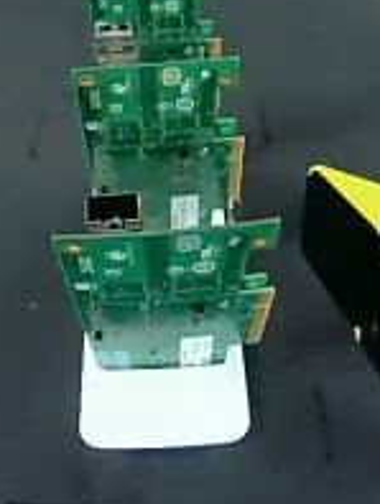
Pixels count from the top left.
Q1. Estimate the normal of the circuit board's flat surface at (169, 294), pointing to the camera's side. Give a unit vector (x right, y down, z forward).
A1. (0.09, 0.84, -0.53)

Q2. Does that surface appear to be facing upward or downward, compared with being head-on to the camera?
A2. down

